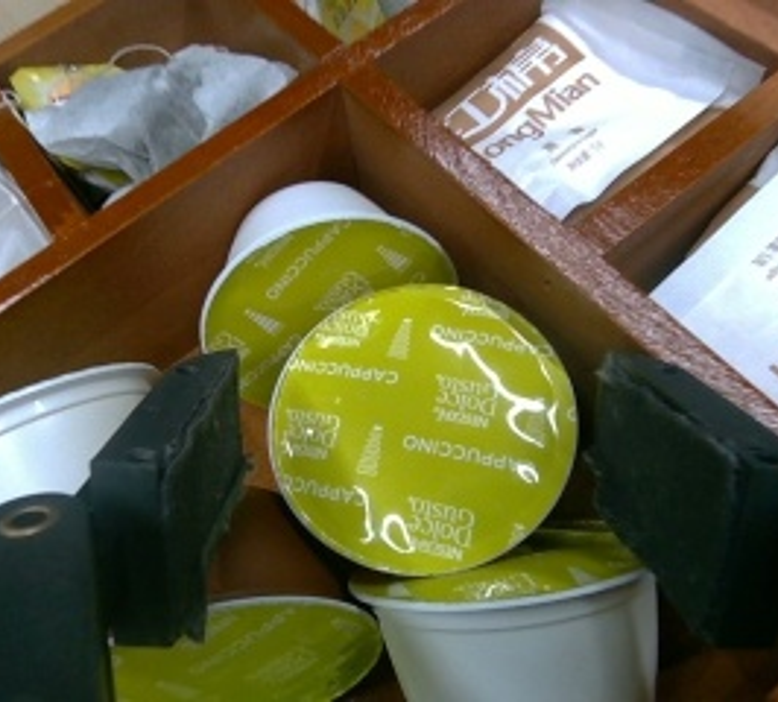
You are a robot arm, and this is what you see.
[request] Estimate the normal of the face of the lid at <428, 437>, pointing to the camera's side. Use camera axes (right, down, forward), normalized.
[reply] x=-0.15, y=-0.39, z=-0.91
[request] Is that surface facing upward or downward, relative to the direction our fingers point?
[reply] upward
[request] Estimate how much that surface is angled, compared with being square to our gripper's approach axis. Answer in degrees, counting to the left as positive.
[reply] 15
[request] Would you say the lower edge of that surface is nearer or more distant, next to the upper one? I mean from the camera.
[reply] nearer
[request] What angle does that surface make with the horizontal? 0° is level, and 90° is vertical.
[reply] 8°
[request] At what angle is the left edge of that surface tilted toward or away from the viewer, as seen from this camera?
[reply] 5° away from the viewer
